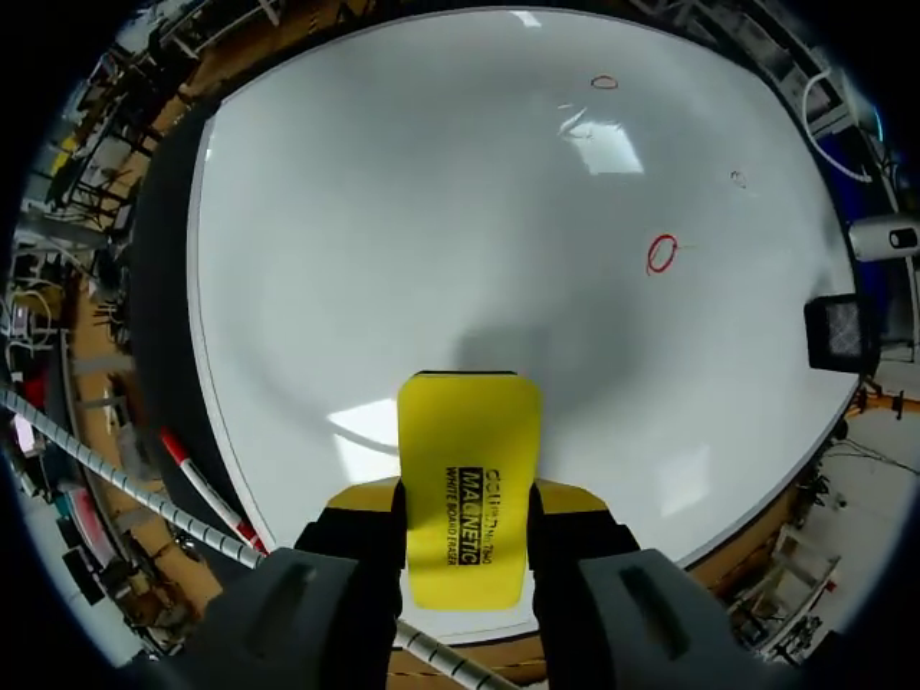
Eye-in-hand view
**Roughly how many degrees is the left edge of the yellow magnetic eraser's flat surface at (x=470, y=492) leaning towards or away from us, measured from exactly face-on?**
0 degrees.

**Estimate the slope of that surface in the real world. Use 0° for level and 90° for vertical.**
4 degrees.

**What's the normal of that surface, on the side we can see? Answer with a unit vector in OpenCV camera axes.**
[-0.03, -0.06, -1.00]

